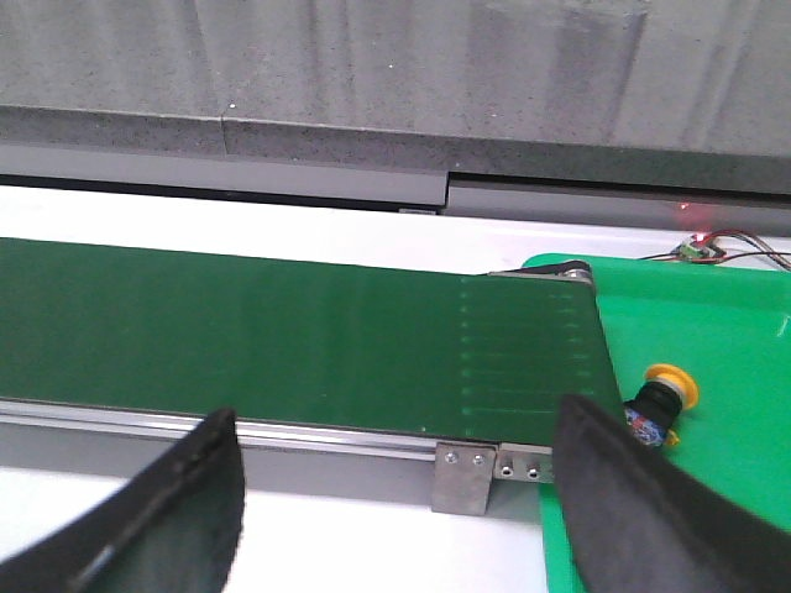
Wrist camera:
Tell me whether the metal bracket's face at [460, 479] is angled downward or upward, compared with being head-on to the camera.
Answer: Down
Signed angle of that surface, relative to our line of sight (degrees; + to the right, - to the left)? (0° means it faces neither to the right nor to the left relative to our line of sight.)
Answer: -3
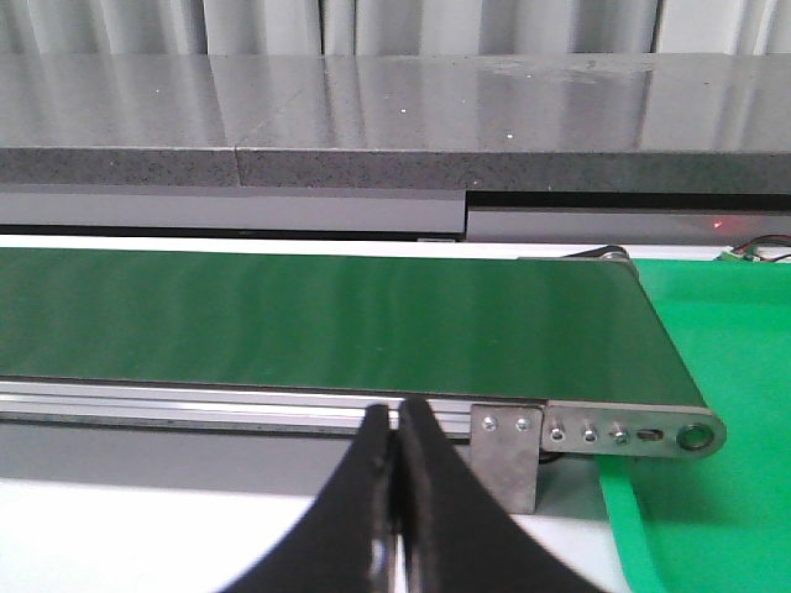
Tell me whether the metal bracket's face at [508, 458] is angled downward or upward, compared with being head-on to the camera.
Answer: Down
